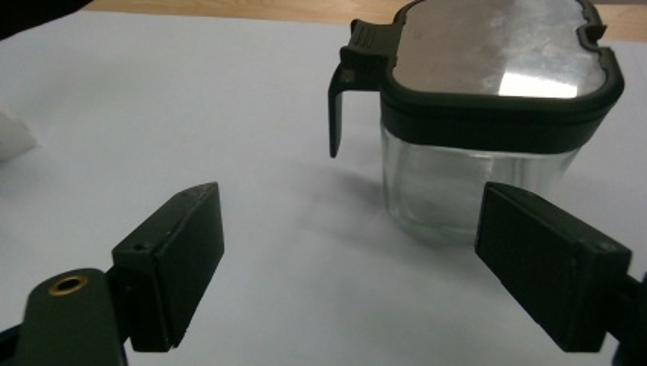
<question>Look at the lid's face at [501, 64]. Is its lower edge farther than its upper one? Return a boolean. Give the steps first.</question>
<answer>Normal (right, down, forward): [-0.14, -0.57, -0.81]
Result: false</answer>
